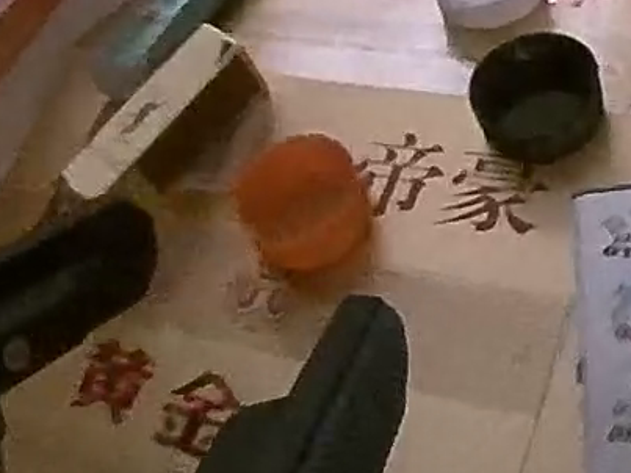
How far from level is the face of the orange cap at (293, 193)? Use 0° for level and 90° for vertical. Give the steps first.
Normal (right, down, forward): [-0.28, -0.37, -0.89]
Up: [-0.35, -0.57, -0.74]
Result: 15 degrees
